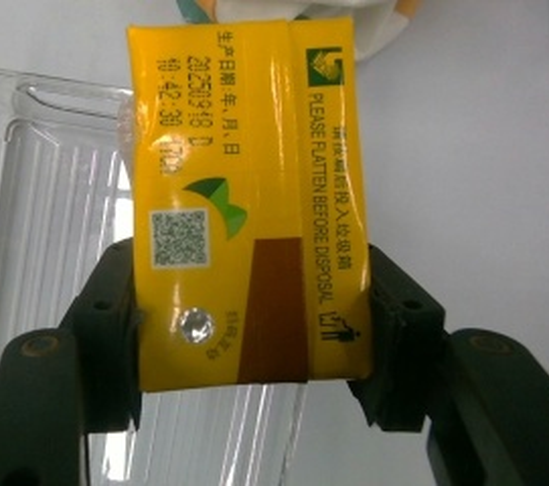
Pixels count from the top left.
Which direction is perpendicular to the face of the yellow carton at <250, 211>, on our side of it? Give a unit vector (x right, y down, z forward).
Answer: [0.20, 0.05, -0.98]
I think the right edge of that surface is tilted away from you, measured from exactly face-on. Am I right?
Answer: Yes
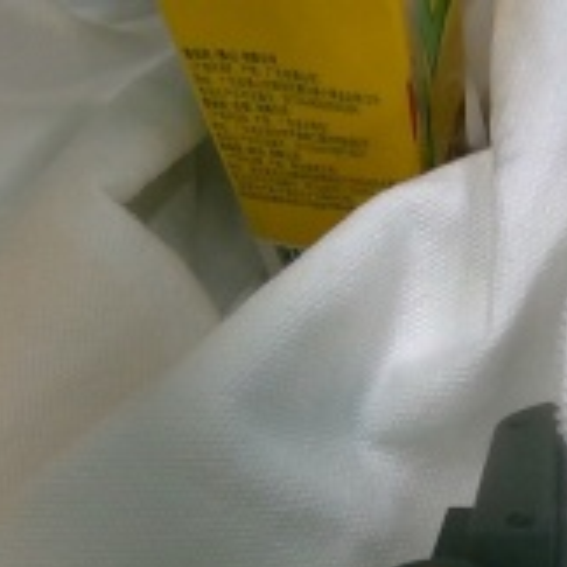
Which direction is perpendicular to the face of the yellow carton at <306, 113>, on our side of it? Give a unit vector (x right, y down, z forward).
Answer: [-0.28, 0.75, -0.60]
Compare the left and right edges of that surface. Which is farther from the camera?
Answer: Left
